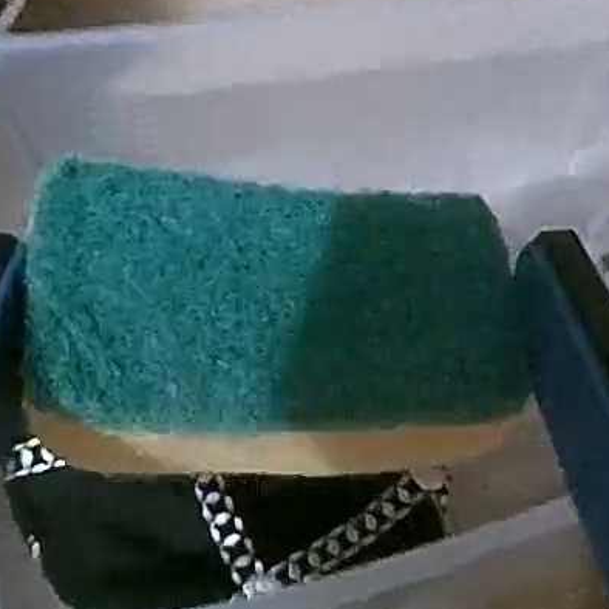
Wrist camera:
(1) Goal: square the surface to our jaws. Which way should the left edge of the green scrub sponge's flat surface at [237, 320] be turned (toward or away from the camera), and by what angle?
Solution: turn it 11 degrees away from the camera
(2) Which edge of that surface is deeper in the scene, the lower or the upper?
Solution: the upper edge
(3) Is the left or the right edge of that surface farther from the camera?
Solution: the right edge
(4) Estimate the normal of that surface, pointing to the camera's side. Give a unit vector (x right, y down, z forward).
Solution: [0.24, -0.35, -0.91]
